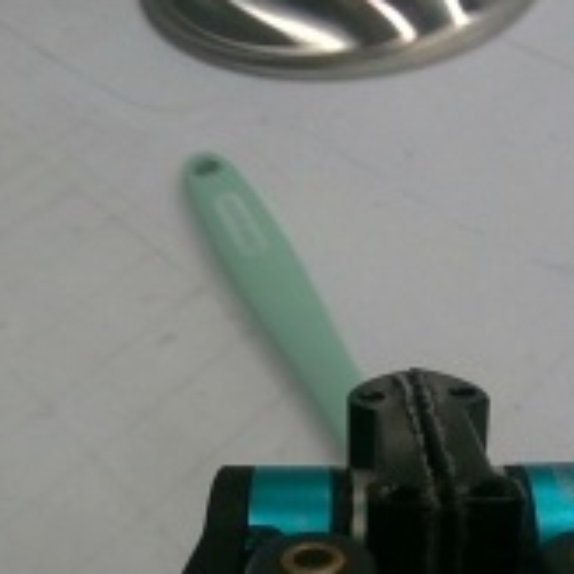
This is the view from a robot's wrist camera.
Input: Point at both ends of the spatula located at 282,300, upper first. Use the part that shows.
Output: 197,155 and 362,437
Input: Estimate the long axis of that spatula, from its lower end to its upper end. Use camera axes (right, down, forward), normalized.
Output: (-0.40, -0.67, 0.62)
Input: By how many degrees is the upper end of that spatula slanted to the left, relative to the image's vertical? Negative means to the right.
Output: 30
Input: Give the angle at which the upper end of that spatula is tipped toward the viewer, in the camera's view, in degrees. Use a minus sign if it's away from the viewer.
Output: -40
